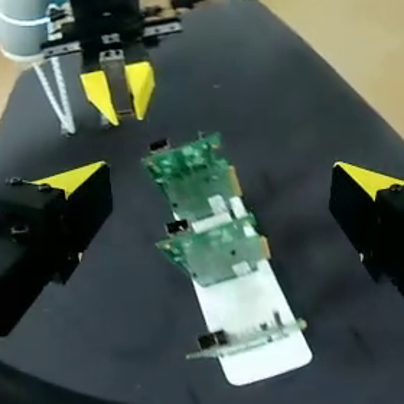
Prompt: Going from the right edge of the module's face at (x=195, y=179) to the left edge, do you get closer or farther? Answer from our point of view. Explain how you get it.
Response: Normal (right, down, forward): [0.25, 0.79, -0.55]
Result: Closer

